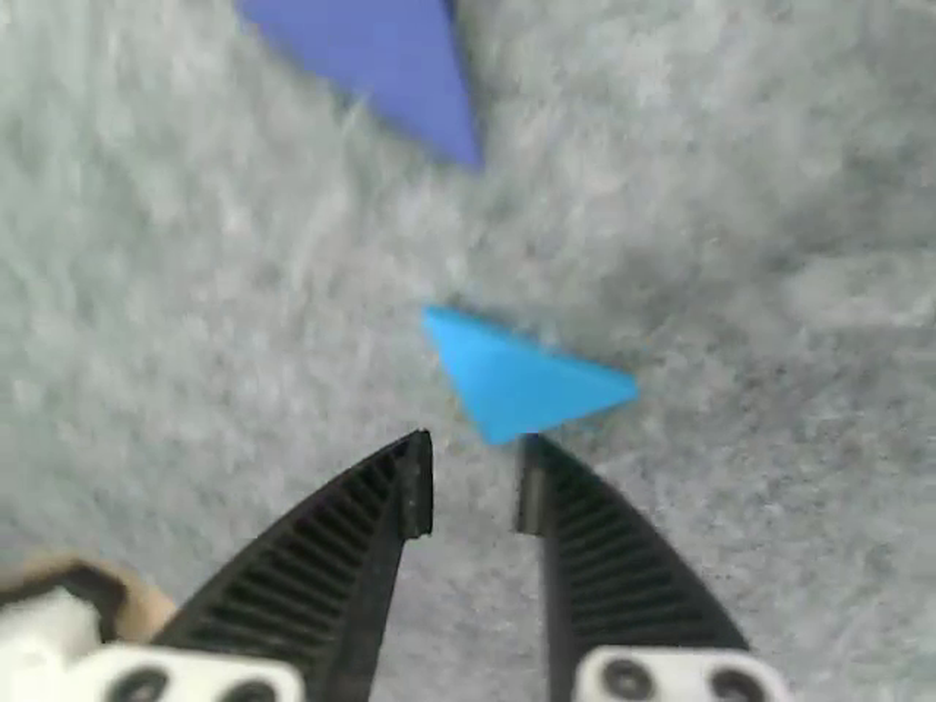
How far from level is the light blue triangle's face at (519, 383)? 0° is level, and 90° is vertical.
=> 1°
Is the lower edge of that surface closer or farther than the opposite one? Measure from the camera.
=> farther
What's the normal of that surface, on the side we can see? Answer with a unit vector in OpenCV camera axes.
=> x=0.00, y=0.40, z=-0.92
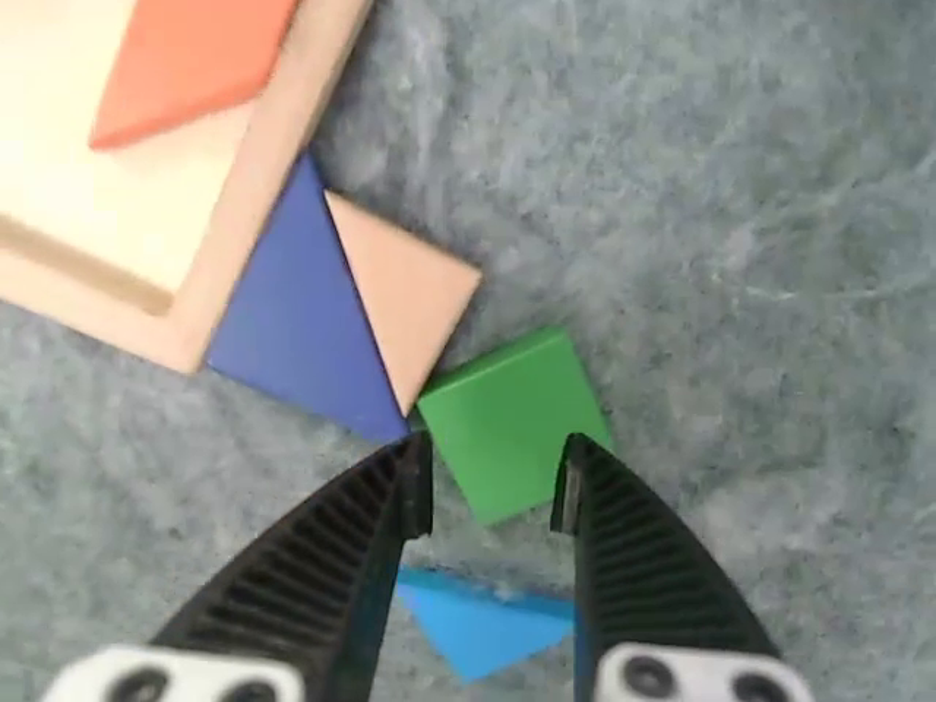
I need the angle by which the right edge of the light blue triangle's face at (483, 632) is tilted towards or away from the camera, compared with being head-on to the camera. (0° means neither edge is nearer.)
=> away from the camera by 5°
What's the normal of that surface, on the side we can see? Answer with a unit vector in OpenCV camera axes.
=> x=0.05, y=0.30, z=-0.95
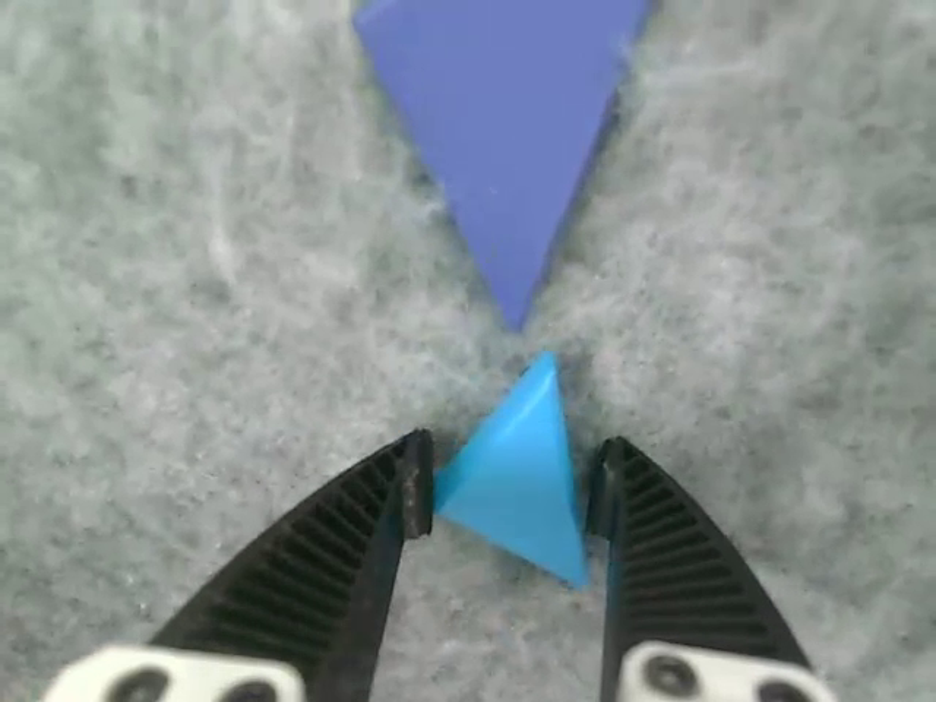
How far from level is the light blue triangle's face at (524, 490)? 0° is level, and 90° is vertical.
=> 13°
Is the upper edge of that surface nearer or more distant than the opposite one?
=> nearer
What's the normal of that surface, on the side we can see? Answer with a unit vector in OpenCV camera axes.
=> x=-0.20, y=0.36, z=-0.91
